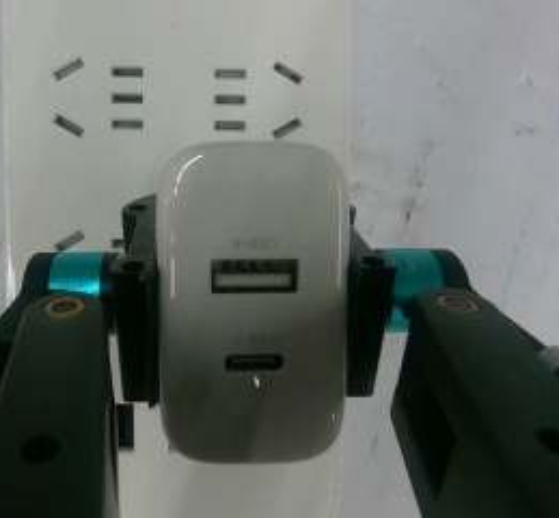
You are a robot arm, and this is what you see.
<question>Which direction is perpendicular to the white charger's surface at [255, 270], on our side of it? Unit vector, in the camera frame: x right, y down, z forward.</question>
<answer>x=0.18, y=0.04, z=-0.98</answer>
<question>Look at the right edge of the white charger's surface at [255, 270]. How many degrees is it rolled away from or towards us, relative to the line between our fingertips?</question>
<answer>0°</answer>
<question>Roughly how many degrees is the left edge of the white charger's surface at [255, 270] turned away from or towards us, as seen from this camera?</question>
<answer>Towards by 8°</answer>
